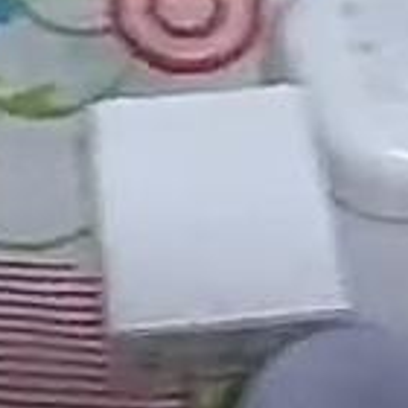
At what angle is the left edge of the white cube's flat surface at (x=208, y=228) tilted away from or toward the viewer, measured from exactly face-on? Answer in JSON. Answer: {"direction": "toward", "degrees": 3}
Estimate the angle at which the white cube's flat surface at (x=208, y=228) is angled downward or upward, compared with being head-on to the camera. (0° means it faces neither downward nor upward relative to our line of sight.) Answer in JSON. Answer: {"direction": "up", "degrees": 29}
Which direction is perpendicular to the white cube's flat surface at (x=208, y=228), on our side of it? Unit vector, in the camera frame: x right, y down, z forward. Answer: [0.04, -0.50, -0.87]
